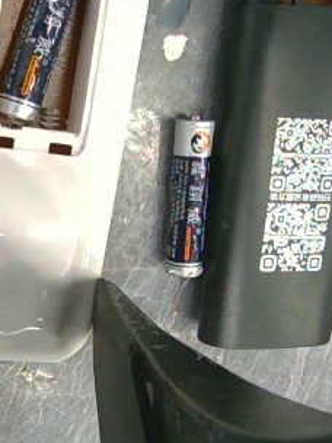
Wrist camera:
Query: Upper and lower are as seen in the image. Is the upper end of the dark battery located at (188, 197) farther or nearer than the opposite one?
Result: Nearer
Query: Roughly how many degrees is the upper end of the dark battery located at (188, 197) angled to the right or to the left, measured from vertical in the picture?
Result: Right by 4 degrees
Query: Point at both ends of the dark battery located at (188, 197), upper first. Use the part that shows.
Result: (194, 117) and (183, 277)
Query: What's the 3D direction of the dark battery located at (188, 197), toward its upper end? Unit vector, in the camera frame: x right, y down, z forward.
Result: [0.06, -0.98, -0.18]
